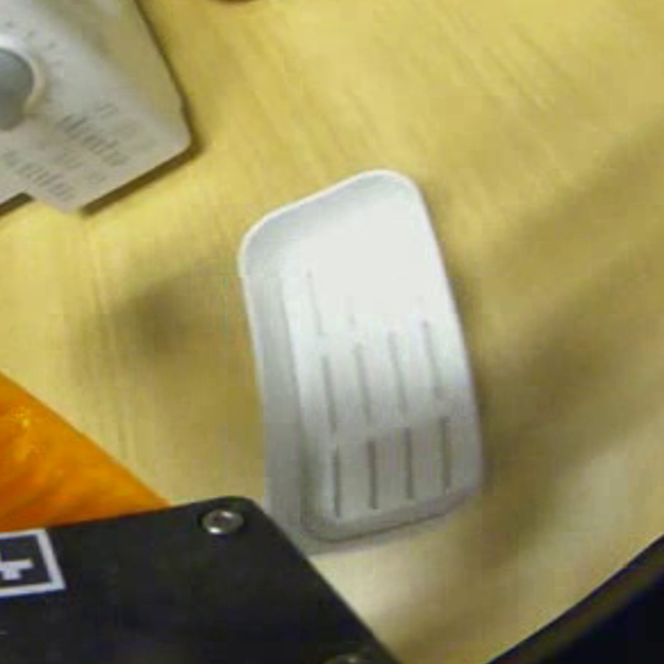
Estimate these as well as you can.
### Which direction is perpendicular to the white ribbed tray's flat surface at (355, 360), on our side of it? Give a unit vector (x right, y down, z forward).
x=-0.20, y=-0.09, z=-0.98

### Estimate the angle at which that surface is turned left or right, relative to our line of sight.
left by 10°

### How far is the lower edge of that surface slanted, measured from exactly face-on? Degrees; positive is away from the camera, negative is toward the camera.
-3

